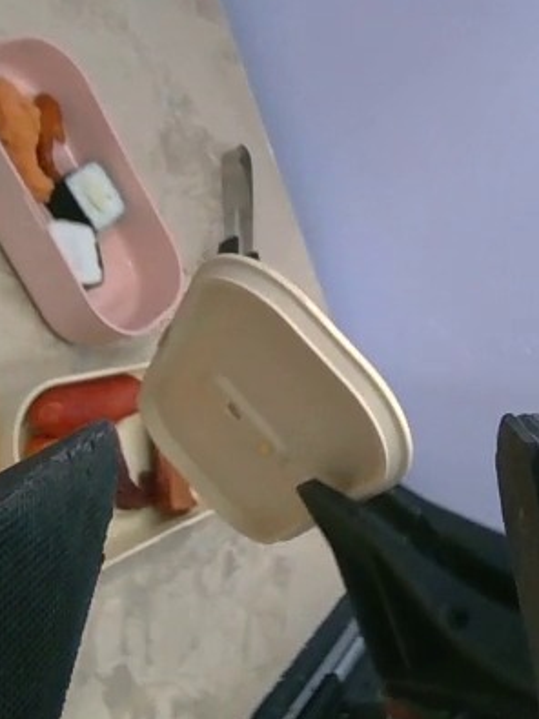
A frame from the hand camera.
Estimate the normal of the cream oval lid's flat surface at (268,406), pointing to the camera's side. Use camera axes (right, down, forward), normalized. (-0.66, 0.56, -0.50)
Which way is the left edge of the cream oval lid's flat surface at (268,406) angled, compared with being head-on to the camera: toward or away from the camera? away from the camera
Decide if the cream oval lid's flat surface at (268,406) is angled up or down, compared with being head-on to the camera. down
